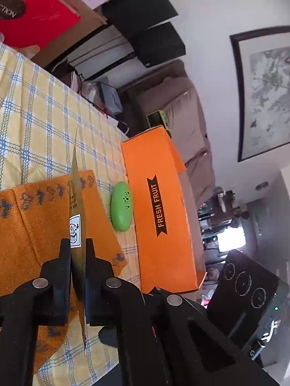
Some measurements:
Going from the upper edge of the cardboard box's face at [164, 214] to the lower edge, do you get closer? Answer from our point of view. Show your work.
Normal (right, down, forward): (-0.45, -0.23, -0.86)
Result: Yes.
